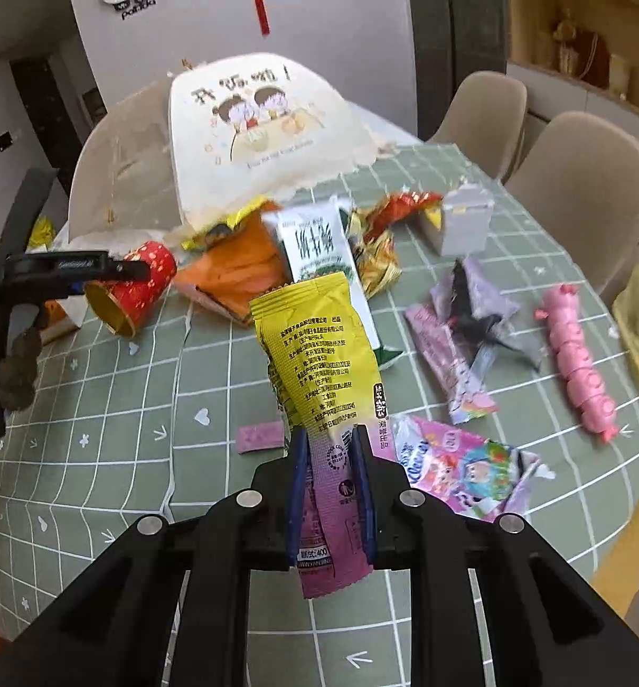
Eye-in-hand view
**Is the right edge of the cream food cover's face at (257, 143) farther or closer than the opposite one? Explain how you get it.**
Normal (right, down, forward): x=0.45, y=0.12, z=-0.88
Result: farther

